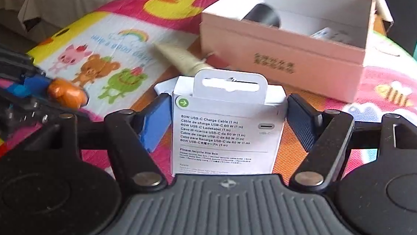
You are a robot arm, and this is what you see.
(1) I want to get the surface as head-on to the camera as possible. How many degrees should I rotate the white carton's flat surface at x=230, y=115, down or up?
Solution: Turn it up by 21°
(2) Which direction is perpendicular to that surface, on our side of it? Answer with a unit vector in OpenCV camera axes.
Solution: (-0.09, 0.36, -0.93)
